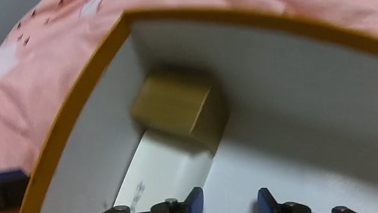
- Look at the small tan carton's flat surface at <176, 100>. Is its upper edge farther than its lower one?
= Yes
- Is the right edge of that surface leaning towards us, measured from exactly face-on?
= Yes
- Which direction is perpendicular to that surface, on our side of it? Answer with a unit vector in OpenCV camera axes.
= [-0.35, -0.46, -0.82]
